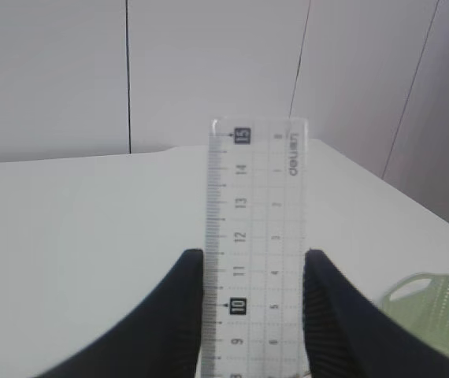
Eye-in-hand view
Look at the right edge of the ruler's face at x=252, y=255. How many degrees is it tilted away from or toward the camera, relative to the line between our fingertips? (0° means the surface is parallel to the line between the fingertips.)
2° away from the camera
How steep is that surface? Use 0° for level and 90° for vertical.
59°
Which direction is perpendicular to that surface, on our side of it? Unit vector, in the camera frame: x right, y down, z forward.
[-0.03, -0.04, -1.00]
